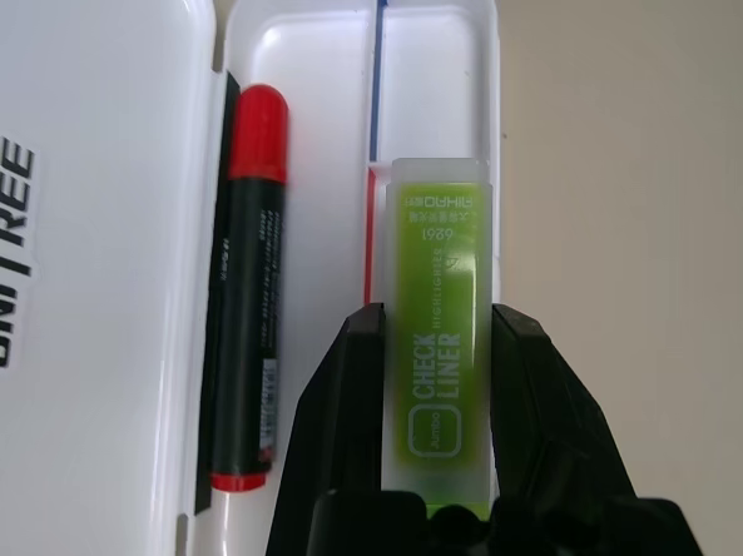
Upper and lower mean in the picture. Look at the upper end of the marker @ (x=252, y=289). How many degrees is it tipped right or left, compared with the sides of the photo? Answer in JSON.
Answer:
{"direction": "right", "degrees": 4}
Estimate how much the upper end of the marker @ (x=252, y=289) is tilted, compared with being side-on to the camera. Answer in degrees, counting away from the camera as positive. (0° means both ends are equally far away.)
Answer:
9
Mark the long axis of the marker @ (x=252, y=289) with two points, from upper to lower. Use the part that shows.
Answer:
(x=265, y=85) and (x=239, y=491)
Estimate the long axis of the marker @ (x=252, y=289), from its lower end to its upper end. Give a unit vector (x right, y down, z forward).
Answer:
(0.04, -0.99, 0.17)
